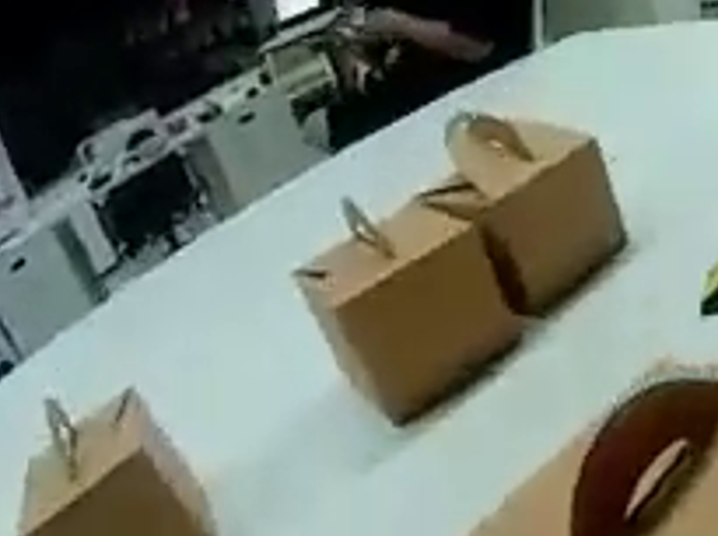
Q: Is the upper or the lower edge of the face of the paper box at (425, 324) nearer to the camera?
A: the upper edge
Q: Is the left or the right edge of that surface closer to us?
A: the left edge
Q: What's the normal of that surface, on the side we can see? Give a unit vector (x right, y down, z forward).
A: (0.31, 0.17, -0.94)
